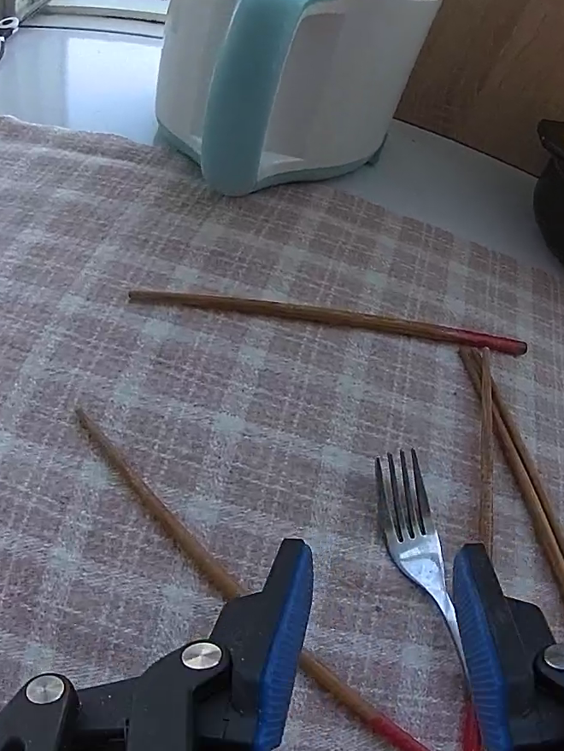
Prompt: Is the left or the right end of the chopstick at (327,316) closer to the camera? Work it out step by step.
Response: Ends: right (527,348); left (128,293)
Axis, left to right (right, down, forward): [0.99, 0.11, 0.12]
Result: The left end.

